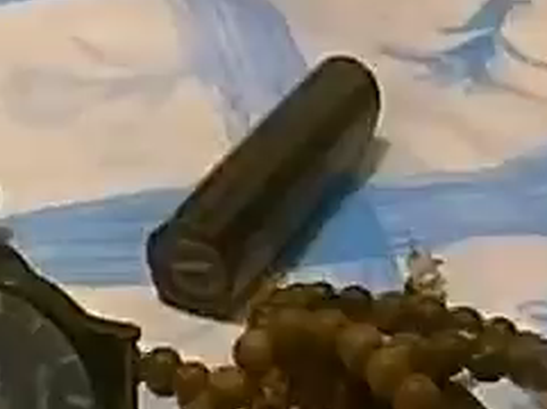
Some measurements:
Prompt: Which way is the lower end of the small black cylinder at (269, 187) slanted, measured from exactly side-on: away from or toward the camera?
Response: Toward.

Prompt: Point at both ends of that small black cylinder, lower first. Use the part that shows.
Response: (169, 304) and (369, 70)

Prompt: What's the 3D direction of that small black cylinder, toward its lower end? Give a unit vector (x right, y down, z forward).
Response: (-0.48, 0.56, -0.68)

